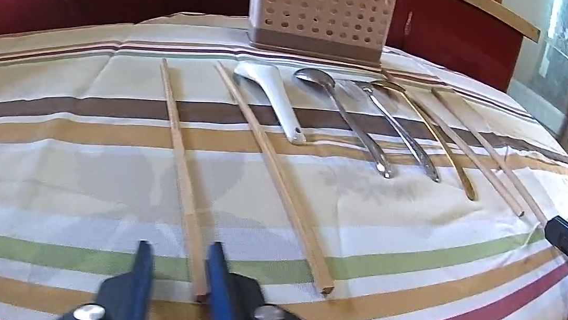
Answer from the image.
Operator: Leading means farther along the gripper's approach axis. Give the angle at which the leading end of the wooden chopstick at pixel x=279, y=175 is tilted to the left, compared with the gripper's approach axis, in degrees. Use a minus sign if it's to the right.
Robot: 7
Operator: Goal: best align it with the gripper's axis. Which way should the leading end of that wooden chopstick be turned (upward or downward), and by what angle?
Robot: turn it down by 26°
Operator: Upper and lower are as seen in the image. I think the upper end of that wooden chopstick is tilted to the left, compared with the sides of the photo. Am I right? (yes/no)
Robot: yes
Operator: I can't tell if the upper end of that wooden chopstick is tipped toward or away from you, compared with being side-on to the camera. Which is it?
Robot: away
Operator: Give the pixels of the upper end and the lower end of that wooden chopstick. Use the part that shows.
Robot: x=219, y=62 and x=329, y=293
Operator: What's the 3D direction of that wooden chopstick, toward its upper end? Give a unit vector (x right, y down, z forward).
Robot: x=-0.34, y=-0.63, z=0.69
